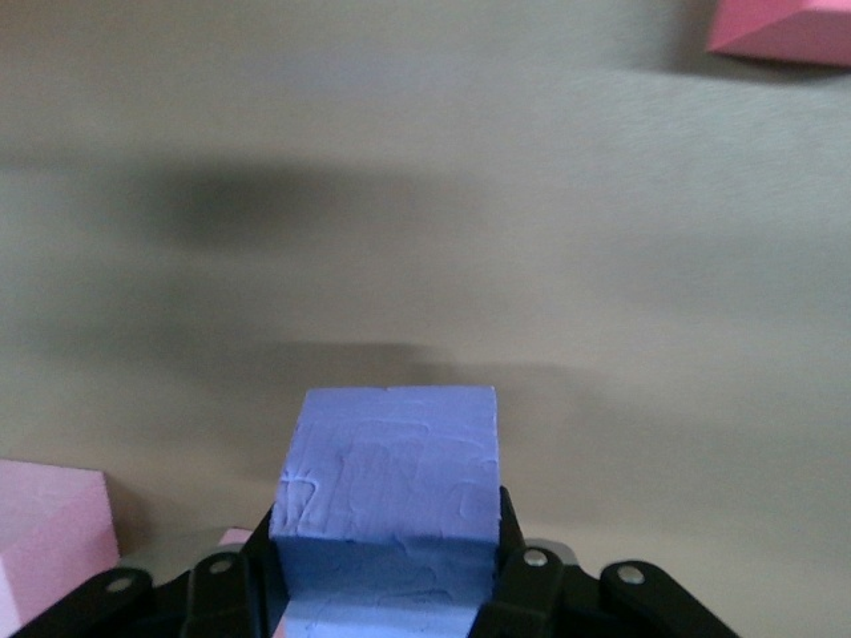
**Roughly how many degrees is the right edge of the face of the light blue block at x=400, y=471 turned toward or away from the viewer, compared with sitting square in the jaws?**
toward by 1°

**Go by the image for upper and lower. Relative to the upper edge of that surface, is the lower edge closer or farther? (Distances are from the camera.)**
closer

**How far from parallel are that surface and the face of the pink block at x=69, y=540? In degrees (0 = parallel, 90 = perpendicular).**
86°

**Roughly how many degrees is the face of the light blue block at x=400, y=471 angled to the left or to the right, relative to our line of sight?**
left by 5°

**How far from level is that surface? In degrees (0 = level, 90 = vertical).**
74°

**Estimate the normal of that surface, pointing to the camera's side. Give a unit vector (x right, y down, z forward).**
[-0.03, -0.82, -0.57]

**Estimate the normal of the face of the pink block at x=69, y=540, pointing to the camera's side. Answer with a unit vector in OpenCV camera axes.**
[0.99, 0.10, -0.09]

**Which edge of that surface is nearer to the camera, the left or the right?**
left

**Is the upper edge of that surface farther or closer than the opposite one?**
closer

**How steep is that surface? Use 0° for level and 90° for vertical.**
90°

